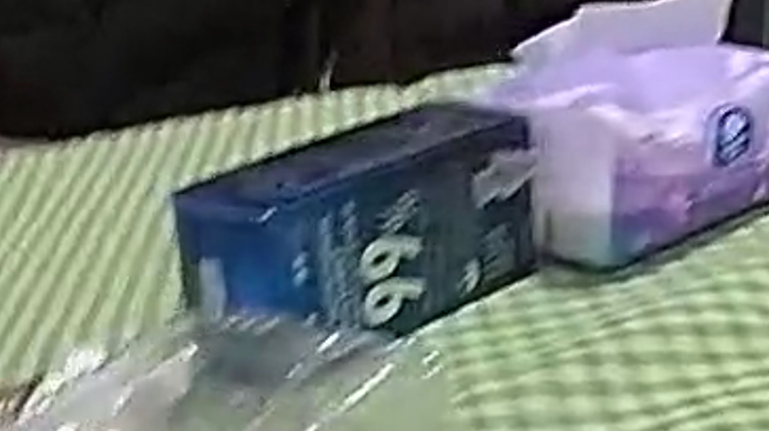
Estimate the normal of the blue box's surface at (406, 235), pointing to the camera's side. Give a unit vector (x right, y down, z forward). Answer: x=0.65, y=0.12, z=-0.75
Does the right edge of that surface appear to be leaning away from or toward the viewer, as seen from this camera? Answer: Away
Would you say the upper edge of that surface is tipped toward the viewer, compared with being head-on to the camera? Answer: Yep
